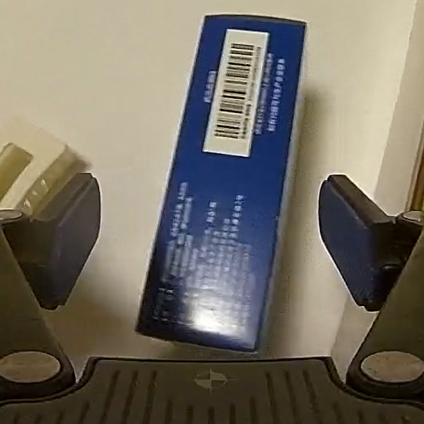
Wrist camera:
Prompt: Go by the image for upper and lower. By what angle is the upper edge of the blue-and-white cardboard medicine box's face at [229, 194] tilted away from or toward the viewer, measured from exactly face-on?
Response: Away from the viewer by 16°

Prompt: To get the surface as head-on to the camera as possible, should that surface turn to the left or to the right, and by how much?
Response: Turn it to the right by 4°

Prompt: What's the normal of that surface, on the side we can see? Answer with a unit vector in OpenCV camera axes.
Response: x=-0.09, y=-0.24, z=-0.97

